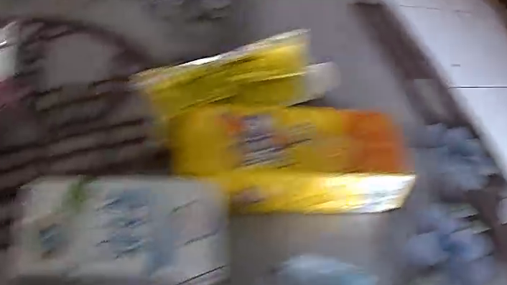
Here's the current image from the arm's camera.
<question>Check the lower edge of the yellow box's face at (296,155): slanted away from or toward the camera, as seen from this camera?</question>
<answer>Toward</answer>
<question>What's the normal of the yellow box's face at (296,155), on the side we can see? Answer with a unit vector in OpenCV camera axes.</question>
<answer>[0.06, -0.66, -0.75]</answer>
